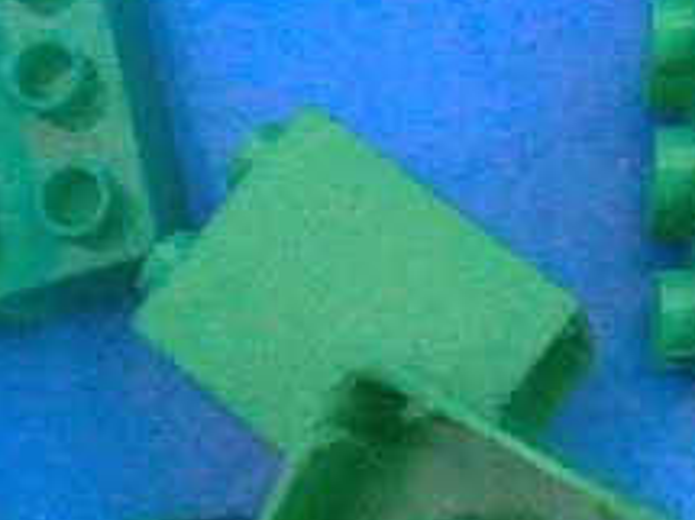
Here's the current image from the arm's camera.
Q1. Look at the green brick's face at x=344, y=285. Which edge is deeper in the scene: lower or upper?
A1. The upper edge.

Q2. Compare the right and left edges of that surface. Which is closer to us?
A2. The right edge.

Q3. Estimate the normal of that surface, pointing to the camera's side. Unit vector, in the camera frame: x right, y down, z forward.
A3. x=-0.21, y=-0.19, z=-0.96

